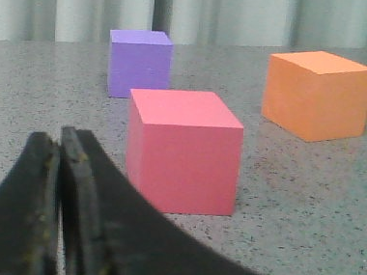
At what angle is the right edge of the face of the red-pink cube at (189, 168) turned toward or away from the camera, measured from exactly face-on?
13° away
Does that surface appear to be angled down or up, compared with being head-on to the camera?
down
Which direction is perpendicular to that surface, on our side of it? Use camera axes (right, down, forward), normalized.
x=0.20, y=0.44, z=-0.88
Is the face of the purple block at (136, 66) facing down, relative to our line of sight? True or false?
true
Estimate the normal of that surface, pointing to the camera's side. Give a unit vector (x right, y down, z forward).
x=0.17, y=0.44, z=-0.88
